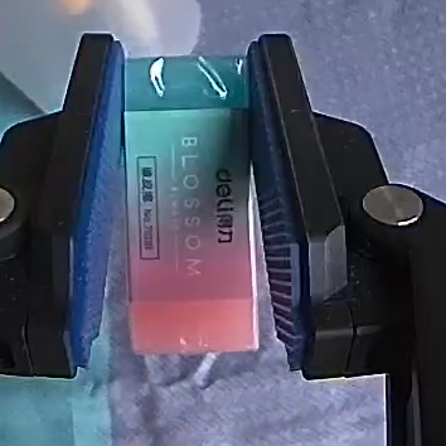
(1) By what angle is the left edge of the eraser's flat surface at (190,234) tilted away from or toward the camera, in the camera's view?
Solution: 0 degrees.
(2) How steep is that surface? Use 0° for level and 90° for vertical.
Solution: 32 degrees.
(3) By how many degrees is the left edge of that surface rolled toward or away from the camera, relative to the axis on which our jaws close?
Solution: Away by 1 degree.
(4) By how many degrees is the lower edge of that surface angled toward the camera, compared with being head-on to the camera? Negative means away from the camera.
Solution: -14
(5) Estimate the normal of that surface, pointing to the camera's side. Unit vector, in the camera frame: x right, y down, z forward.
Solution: (0.05, 0.22, -0.97)
